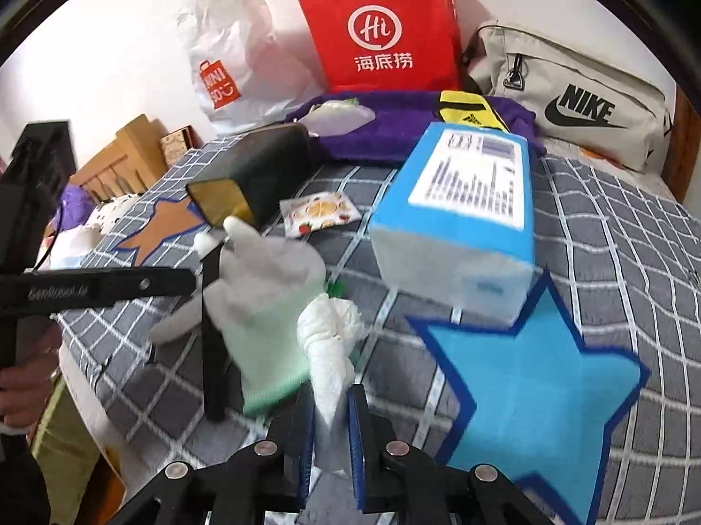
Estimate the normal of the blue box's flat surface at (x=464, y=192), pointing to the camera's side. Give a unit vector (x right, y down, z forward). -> (-0.21, -0.65, -0.73)
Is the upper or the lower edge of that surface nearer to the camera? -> The lower edge
